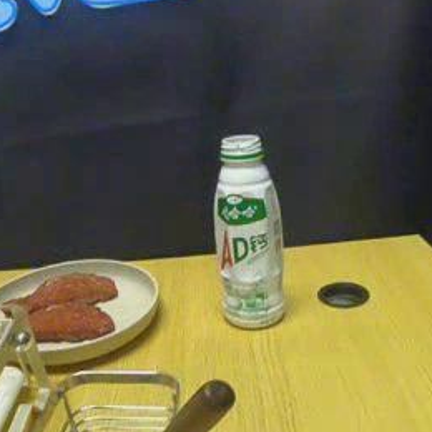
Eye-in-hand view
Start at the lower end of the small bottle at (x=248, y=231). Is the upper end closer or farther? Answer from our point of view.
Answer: Closer.
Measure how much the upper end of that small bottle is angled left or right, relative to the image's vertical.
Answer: 6 degrees left.
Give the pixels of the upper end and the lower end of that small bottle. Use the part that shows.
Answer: (x=237, y=135) and (x=257, y=327)
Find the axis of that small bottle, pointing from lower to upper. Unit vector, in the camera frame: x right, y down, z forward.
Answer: [-0.11, -0.97, -0.22]
